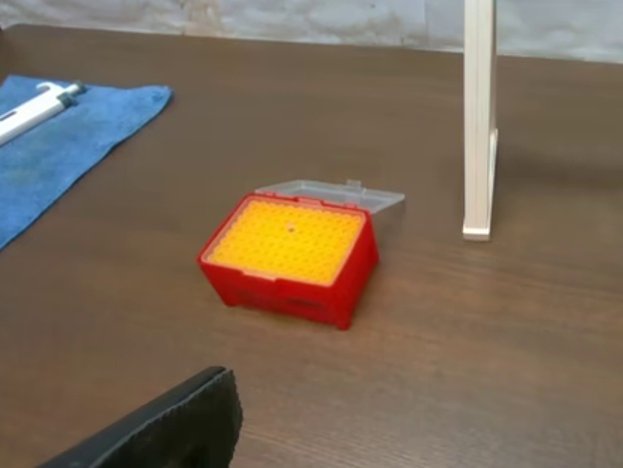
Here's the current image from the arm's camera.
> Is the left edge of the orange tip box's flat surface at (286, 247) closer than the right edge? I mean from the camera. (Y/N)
N
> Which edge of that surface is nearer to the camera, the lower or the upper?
Lower.
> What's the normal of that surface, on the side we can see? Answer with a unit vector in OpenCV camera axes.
[-0.21, -0.69, -0.69]
